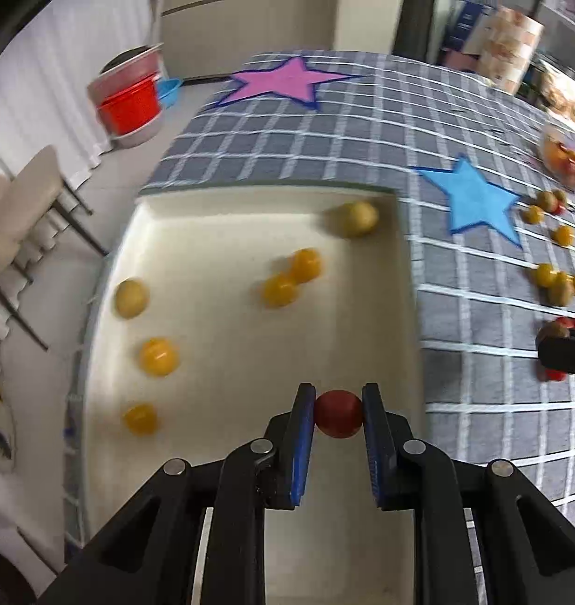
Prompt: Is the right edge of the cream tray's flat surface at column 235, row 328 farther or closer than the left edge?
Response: closer

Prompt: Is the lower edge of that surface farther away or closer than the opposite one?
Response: closer

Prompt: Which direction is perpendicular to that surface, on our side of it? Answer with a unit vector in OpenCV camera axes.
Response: (-0.08, -0.41, -0.91)

